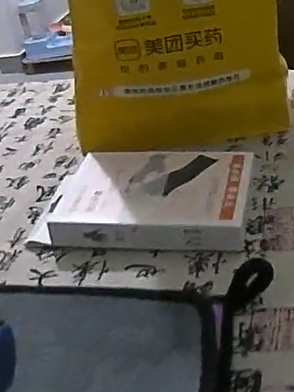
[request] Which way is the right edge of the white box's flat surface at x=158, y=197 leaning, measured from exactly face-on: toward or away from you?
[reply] Toward me.
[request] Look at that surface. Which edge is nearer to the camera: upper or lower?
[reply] The lower edge.
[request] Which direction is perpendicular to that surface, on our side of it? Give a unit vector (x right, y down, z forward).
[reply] [-0.14, -0.83, -0.54]
